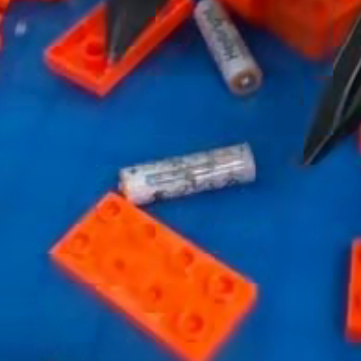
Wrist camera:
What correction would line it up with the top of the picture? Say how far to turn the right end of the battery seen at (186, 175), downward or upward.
Turn it downward by 12°

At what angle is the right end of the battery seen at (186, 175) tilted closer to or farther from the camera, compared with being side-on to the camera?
Farther from the camera by 5°

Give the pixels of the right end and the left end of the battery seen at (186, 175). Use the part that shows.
(254, 160) and (119, 189)

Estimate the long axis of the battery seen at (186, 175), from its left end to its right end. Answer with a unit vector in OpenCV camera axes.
x=0.98, y=-0.21, z=0.08

